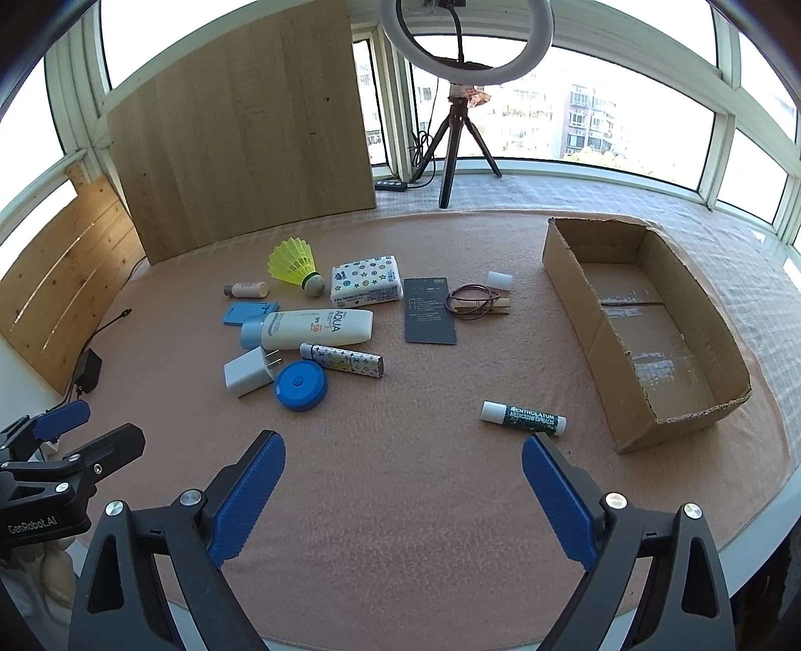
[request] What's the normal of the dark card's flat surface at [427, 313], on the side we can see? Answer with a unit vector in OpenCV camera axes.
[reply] (-0.10, -0.66, -0.75)
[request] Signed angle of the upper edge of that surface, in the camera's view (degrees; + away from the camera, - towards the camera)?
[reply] 43
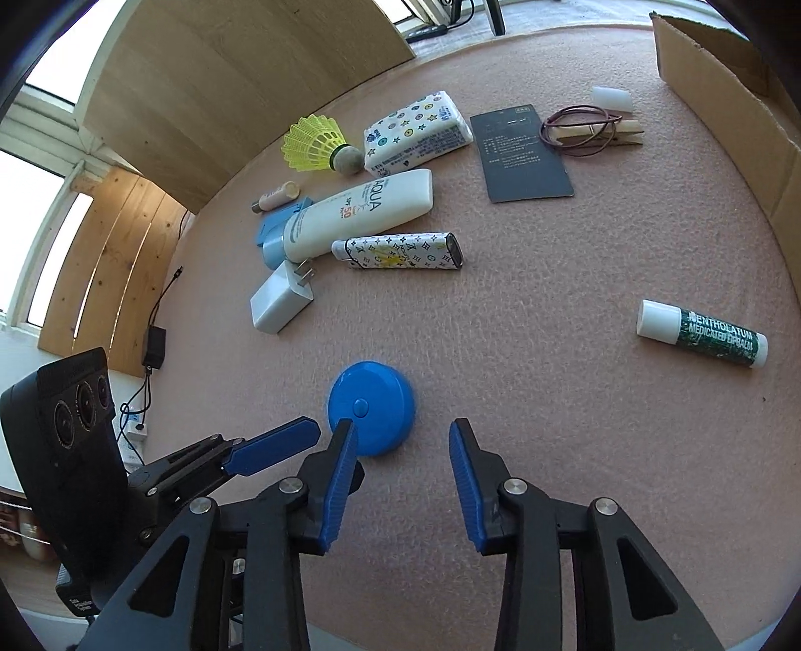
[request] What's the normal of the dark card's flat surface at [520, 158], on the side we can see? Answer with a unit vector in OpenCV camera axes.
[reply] (-0.51, -0.29, -0.81)
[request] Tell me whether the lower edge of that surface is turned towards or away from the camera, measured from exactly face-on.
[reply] Towards
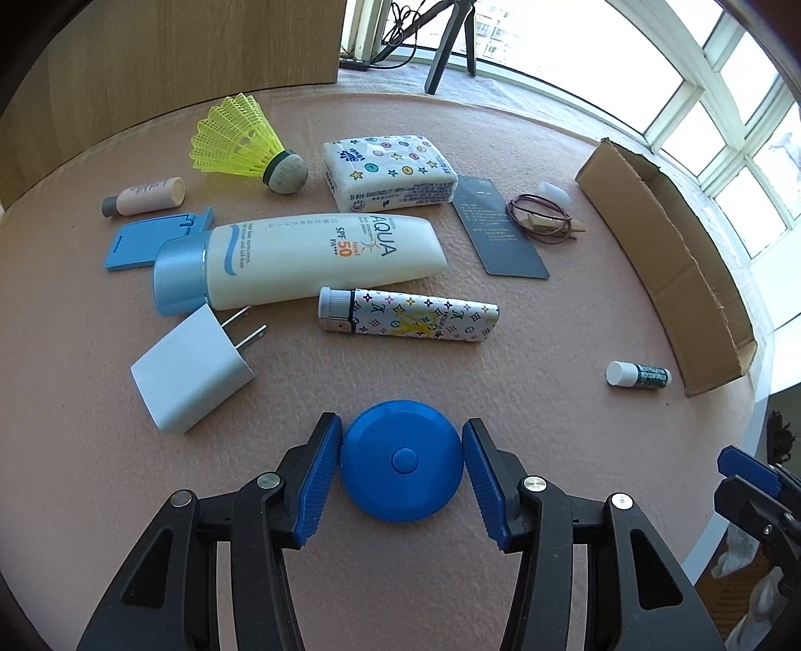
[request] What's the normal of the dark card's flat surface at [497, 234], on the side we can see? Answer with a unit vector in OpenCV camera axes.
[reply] (0.20, -0.43, -0.88)
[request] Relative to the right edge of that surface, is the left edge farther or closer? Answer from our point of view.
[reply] Closer
